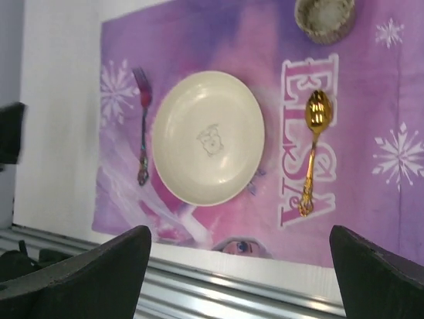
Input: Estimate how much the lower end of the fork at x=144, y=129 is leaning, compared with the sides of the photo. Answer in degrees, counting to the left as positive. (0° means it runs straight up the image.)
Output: 2
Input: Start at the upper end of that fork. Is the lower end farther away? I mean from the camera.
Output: No.
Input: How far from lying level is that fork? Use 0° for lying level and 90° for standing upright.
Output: 1°.
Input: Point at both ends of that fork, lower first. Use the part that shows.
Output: x=142, y=186 and x=146, y=68
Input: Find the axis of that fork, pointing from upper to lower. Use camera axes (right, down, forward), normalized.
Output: (-0.03, 1.00, -0.10)
